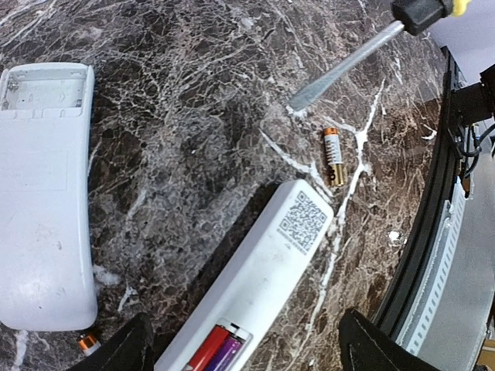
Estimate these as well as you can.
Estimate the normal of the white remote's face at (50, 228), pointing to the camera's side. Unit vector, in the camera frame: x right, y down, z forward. [0.46, -0.14, -0.88]
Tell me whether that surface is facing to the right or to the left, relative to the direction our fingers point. Right
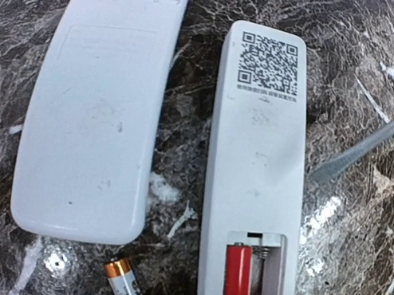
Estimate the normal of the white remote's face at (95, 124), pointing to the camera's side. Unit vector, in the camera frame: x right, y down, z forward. [0.15, -0.22, -0.96]
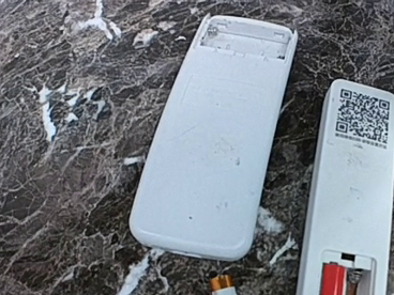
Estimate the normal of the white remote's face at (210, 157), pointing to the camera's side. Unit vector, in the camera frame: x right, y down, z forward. [-0.08, -0.46, -0.89]
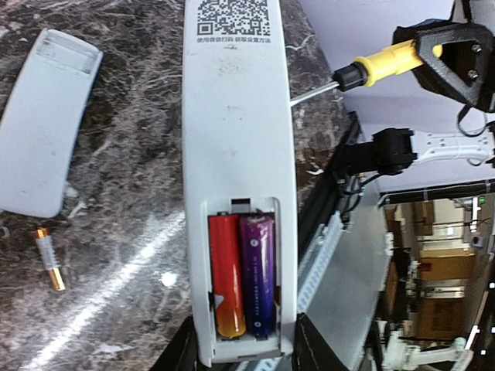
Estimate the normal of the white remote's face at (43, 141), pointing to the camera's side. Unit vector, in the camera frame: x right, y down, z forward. [0.76, -0.11, -0.64]
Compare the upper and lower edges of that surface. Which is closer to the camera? The lower edge
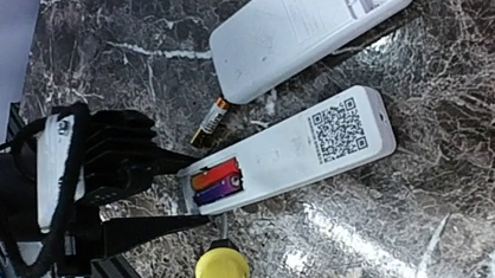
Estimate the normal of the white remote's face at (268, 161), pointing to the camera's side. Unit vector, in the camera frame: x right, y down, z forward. [-0.67, 0.00, -0.74]
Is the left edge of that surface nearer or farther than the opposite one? Farther
